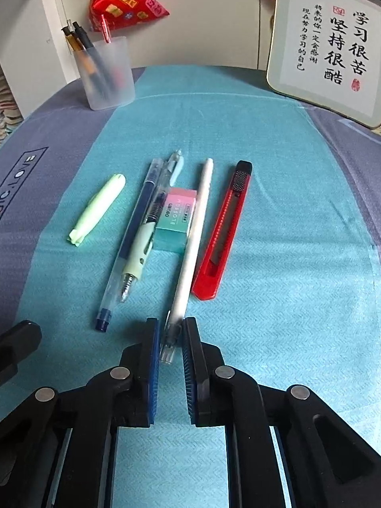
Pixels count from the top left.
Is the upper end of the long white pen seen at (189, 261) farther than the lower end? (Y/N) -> Y
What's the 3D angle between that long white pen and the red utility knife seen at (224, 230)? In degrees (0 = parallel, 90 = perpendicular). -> 9°
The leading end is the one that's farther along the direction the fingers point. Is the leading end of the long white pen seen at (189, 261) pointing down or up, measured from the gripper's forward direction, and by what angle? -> up by 47°
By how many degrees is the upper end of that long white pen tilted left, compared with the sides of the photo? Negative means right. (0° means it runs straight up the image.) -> -12
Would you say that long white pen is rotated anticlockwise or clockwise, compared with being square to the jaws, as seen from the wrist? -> clockwise
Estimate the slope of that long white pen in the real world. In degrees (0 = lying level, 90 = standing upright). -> 0°
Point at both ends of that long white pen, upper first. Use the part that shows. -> (210, 158) and (165, 363)
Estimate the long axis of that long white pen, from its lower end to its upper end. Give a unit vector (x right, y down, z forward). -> [0.18, -0.84, 0.51]
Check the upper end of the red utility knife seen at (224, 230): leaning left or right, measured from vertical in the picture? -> right
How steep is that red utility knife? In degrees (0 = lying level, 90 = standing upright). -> 3°
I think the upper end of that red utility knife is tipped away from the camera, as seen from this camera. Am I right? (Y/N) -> Y
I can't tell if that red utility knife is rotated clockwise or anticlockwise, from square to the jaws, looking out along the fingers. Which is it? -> clockwise
